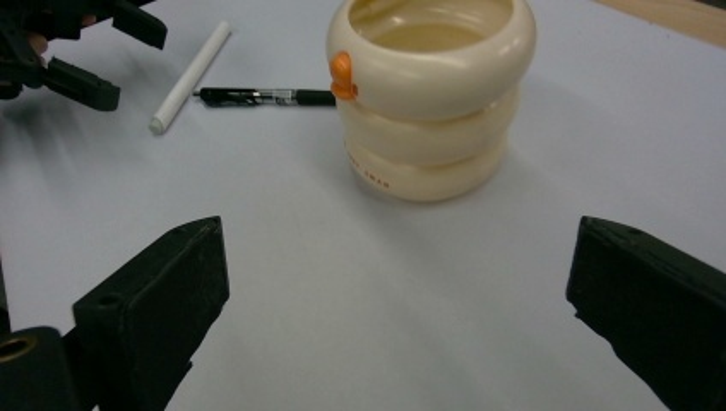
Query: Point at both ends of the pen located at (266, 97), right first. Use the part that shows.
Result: (334, 97) and (192, 97)
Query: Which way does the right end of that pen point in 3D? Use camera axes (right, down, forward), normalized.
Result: [0.98, 0.06, -0.18]
